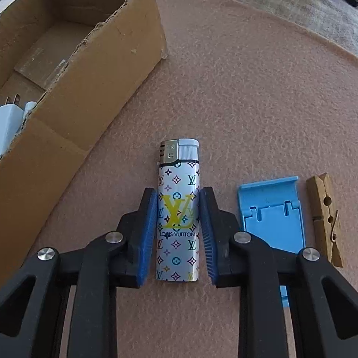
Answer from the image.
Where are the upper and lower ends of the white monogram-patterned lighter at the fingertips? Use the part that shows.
[178, 138] and [177, 281]
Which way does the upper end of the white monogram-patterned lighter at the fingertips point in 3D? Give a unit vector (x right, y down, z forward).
[0.01, -0.99, 0.14]
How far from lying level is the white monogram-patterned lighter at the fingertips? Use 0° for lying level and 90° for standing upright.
4 degrees.
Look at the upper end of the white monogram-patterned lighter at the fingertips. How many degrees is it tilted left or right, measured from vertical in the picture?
0 degrees.
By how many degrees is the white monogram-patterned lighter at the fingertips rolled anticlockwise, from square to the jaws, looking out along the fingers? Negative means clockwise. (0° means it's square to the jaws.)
0
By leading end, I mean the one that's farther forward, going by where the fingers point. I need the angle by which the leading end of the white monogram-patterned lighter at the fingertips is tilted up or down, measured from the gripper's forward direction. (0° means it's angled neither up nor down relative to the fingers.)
Up by 56 degrees.
